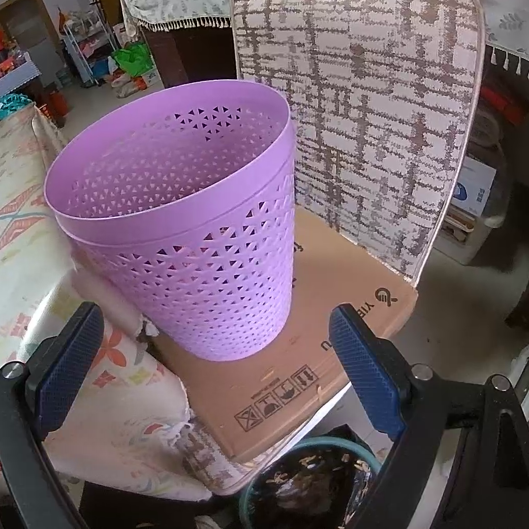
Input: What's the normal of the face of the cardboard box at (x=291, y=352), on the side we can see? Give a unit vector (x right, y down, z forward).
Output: x=-0.12, y=-0.59, z=-0.80
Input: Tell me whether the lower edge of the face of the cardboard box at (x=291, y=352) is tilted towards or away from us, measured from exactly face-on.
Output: towards
